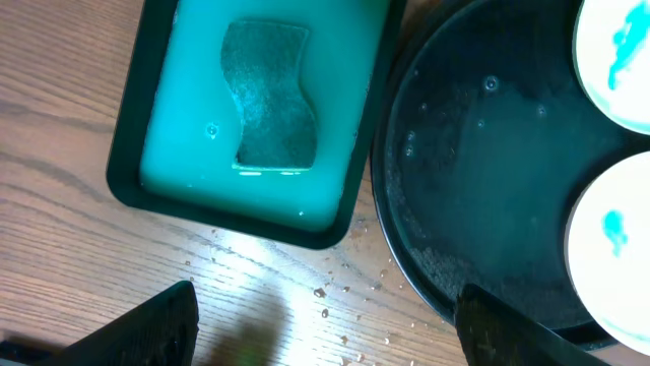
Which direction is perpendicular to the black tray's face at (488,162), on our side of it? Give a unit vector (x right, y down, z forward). [0.08, 0.07, -0.99]
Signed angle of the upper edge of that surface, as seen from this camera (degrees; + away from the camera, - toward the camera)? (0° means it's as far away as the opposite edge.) -1
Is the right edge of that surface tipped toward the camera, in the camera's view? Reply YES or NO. NO
